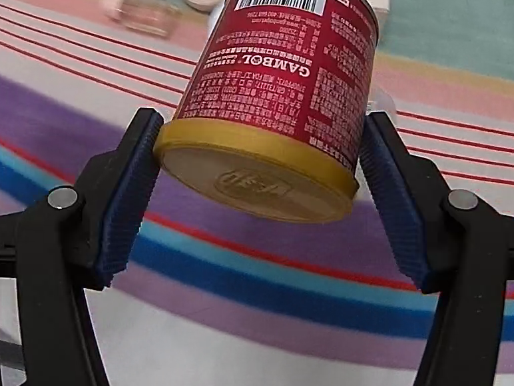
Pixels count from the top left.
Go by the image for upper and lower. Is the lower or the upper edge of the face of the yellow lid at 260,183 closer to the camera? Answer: Upper
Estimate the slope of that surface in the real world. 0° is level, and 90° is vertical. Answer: 80 degrees
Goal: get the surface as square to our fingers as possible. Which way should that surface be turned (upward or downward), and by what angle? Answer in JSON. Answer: {"turn": "up", "degrees": 33}
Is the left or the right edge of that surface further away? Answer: Left
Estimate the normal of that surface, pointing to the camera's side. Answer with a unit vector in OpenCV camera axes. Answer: x=-0.26, y=0.92, z=-0.28
